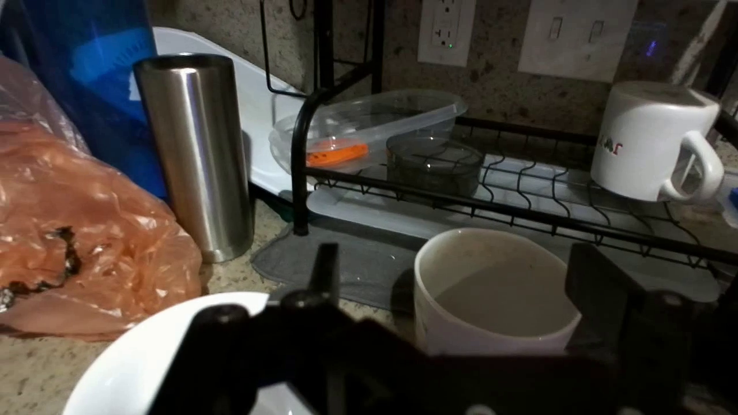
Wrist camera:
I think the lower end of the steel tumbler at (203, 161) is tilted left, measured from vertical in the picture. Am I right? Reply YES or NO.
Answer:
NO
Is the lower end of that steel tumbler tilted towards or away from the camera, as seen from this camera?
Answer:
Away from the camera.
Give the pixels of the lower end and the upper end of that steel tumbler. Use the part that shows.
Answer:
(225, 260) and (180, 54)
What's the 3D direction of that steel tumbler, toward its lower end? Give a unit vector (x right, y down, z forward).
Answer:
x=0.00, y=0.86, z=0.51
